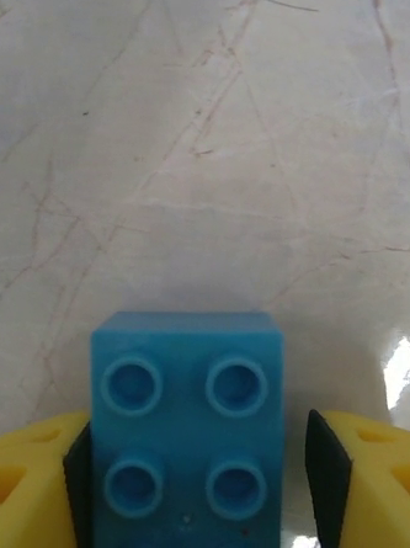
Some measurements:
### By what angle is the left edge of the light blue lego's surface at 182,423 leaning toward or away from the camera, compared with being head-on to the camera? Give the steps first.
Normal (right, down, forward): x=-0.04, y=0.07, z=-1.00
Result: away from the camera by 5°

